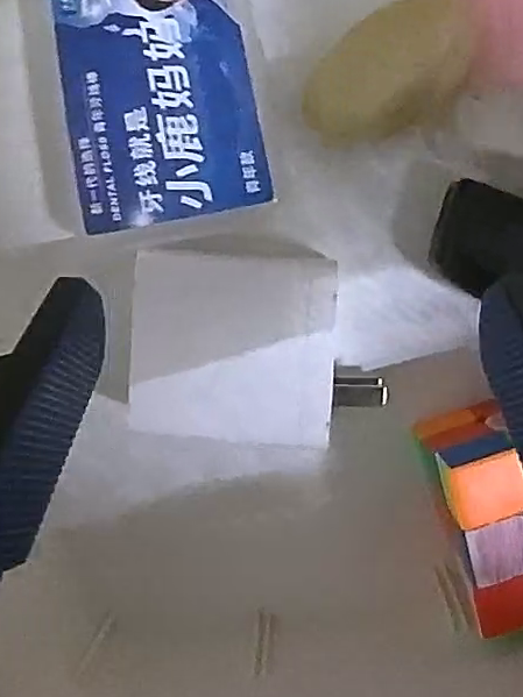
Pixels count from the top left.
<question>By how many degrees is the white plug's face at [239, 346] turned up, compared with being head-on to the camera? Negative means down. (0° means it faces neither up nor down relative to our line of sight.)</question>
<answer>-9</answer>
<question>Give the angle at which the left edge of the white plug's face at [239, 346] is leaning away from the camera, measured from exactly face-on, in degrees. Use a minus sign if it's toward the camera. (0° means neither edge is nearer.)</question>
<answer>3</answer>
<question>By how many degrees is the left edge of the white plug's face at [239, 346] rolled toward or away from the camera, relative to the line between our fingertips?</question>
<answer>0°.</answer>
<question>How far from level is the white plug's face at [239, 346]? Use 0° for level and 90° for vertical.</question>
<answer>2°.</answer>
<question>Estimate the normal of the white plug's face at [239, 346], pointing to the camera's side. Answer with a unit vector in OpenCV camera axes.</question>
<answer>[-0.02, 0.16, -0.99]</answer>
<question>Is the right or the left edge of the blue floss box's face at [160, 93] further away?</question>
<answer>The left edge.</answer>
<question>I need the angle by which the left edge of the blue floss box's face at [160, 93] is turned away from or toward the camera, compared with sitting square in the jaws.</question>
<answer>3° away from the camera.</answer>
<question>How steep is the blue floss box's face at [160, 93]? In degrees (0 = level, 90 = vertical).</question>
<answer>1°.</answer>
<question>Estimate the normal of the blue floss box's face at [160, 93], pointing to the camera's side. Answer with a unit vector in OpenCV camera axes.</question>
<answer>[-0.07, 0.16, -0.98]</answer>
